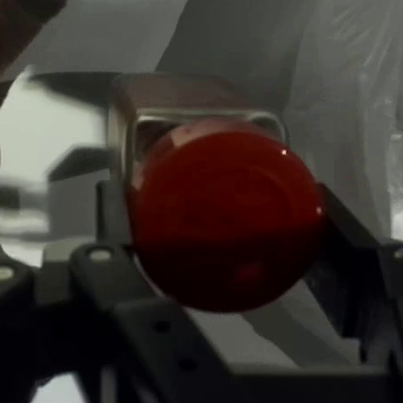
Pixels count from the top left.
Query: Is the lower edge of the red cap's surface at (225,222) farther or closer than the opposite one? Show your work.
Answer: Normal (right, down, forward): x=0.17, y=0.20, z=-0.97
Result: Farther
